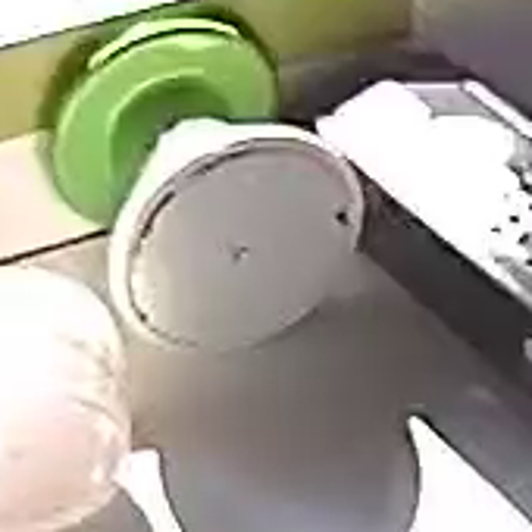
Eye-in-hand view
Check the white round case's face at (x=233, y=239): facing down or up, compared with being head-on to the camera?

down

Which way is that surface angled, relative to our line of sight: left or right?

right

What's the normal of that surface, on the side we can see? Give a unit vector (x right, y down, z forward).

(0.39, 0.54, -0.74)

